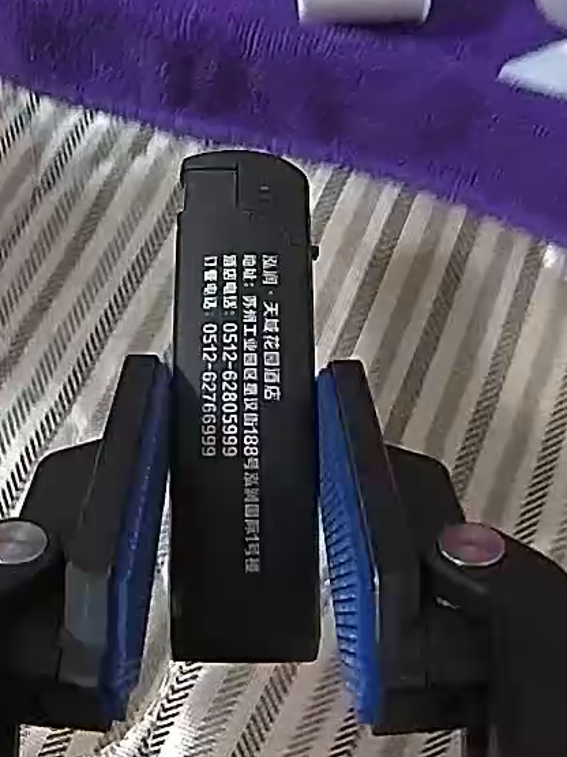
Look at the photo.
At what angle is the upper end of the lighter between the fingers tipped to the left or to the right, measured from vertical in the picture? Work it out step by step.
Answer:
Ends: upper (247, 150); lower (242, 663)
Result: Right by 1 deg
